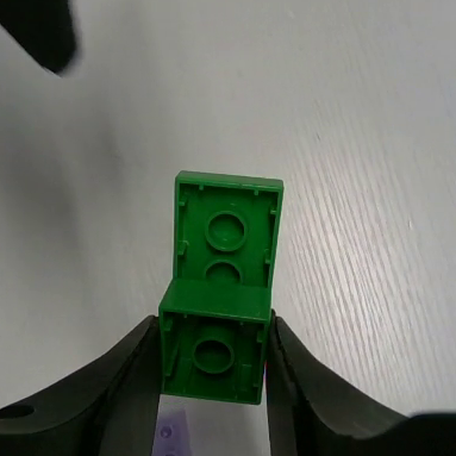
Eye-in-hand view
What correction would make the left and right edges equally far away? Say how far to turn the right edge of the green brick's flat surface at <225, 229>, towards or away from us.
turn it 7° away from us
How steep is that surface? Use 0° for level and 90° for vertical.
27°
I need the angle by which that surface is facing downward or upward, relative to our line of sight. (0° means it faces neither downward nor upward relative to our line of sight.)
16° downward
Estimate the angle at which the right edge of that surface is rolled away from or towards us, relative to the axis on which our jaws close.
5° towards us
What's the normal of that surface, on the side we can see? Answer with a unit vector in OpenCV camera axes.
(-0.11, 0.27, -0.96)
